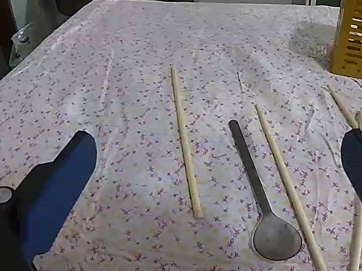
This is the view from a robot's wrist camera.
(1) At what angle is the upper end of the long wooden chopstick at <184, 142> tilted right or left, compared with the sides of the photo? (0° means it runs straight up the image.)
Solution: Left by 9 deg.
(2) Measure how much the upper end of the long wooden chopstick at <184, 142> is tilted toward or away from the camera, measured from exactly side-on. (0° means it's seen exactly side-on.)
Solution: Away by 46 deg.
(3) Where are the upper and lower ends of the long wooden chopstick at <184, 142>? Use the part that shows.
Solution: <173, 66> and <198, 218>
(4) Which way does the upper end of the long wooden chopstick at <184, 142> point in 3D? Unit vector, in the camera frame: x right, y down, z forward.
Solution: (-0.10, -0.71, 0.69)
